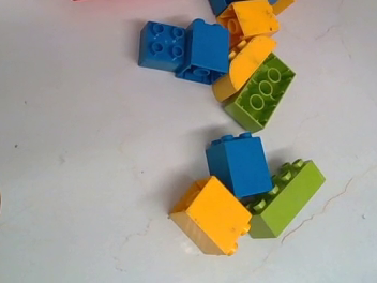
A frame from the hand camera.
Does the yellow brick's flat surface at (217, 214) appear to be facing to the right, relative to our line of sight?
yes
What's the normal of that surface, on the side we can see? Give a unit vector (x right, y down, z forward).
(0.34, -0.16, -0.93)
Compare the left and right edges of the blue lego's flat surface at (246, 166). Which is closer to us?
left
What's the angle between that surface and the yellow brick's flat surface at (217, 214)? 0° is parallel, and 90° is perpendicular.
3°
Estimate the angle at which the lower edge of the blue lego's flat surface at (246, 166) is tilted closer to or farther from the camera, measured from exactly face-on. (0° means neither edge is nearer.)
9° closer
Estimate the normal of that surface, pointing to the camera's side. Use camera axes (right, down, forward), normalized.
(0.38, -0.17, -0.91)
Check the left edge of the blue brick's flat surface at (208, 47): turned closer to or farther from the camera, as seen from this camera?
closer
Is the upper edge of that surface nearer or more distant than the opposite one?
more distant
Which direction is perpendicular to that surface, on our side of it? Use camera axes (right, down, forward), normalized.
(0.39, -0.17, -0.90)
